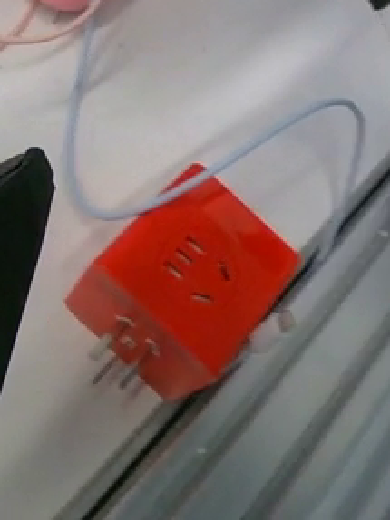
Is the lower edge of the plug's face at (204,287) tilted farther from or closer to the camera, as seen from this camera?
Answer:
closer
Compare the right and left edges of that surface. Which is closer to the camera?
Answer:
the left edge
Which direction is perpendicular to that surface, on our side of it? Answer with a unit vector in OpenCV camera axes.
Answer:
[0.33, -0.28, -0.90]
